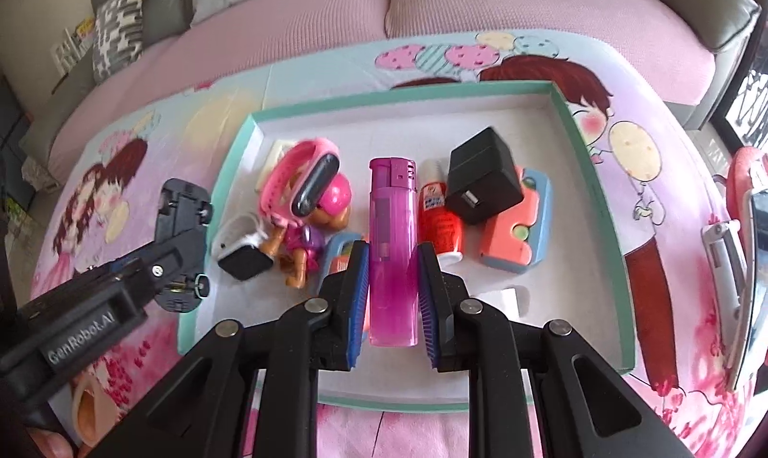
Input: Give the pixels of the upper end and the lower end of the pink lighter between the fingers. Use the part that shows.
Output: <392, 157> and <395, 347>
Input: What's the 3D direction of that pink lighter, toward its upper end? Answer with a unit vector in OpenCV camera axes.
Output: x=-0.01, y=-1.00, z=0.07
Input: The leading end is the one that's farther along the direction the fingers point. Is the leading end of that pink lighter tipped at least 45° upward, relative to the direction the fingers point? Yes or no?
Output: Yes.
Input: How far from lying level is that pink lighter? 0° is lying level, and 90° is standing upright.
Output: 21°.
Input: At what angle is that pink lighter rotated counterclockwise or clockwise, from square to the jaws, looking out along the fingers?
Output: 1° CCW.
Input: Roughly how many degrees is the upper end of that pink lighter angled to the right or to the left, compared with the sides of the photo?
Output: 1° left.
